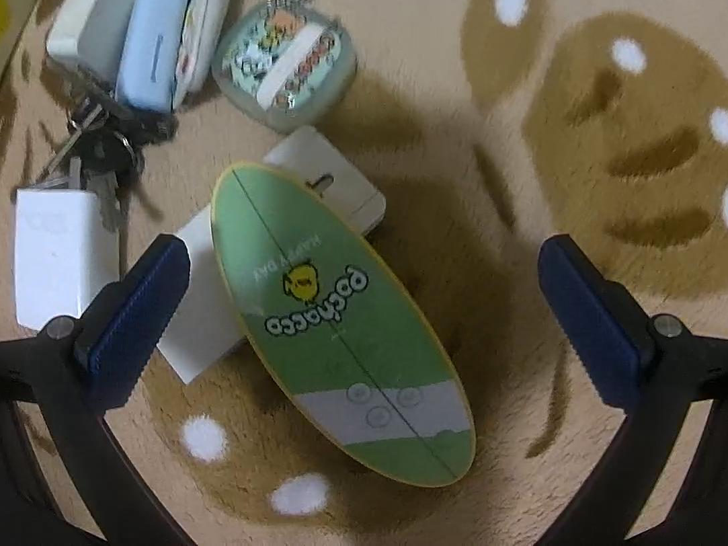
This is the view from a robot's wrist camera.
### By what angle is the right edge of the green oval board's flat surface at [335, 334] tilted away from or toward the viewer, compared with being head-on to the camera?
1° away from the viewer

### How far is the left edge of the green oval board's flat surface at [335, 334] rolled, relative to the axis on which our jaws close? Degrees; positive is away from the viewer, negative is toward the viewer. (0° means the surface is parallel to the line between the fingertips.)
-5

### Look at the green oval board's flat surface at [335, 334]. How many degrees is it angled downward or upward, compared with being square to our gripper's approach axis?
35° upward

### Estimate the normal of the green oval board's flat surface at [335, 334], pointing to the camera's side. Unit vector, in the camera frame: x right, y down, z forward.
[0.09, 0.03, -1.00]

